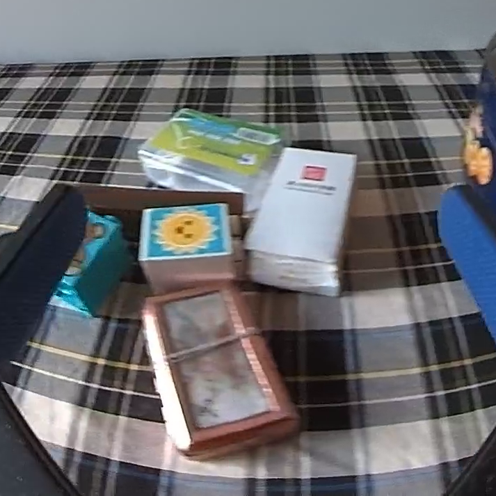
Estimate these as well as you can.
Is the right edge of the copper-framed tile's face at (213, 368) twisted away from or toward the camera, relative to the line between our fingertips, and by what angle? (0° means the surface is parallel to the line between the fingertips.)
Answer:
1° toward the camera
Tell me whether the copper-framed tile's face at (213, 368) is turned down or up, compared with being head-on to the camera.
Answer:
Up
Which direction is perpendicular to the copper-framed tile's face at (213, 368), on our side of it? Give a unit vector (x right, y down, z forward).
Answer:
(-0.03, -0.64, -0.77)
